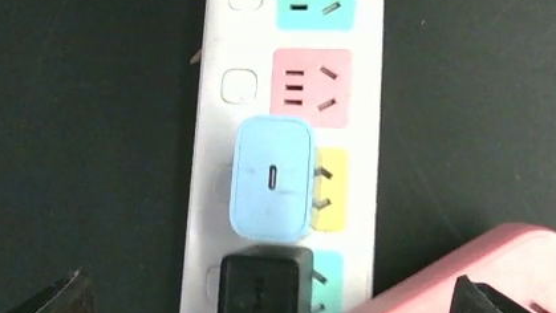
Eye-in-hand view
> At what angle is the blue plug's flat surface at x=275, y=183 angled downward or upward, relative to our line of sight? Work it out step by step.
Normal (right, down, forward): x=-0.09, y=-0.13, z=-0.99
Result: Upward by 4 degrees.
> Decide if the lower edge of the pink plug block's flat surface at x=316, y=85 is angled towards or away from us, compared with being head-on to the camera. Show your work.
Normal (right, down, forward): x=-0.13, y=-0.10, z=-0.99
Result: Towards us.
